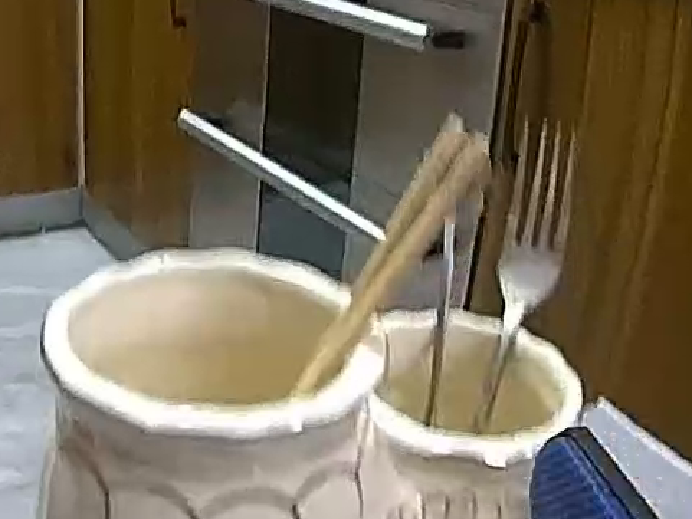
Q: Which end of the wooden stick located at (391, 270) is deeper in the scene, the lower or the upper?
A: the lower end
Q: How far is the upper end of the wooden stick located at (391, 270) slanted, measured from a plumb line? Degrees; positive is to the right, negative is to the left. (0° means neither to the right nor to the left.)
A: 27
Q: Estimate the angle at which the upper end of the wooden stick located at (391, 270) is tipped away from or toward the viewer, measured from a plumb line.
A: away from the viewer by 7 degrees
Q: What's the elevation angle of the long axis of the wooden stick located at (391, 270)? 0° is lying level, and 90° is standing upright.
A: 62 degrees
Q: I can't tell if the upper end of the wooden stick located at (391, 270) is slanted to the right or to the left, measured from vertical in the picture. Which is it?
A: to the right
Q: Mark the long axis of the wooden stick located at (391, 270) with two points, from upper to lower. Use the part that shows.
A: (484, 139) and (294, 398)
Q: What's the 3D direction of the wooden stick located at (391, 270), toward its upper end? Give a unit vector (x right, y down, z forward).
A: (0.56, -0.78, -0.29)
